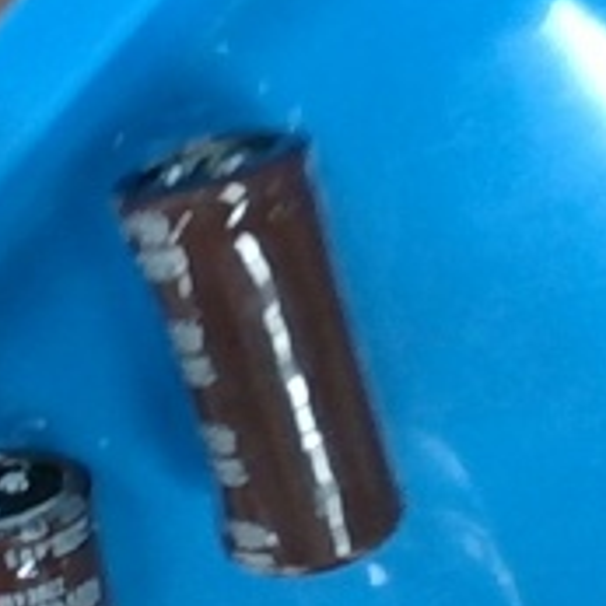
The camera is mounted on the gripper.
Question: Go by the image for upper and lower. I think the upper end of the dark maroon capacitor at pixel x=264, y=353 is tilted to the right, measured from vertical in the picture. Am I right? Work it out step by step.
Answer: Ends: upper x=201, y=141; lower x=328, y=568
Result: No

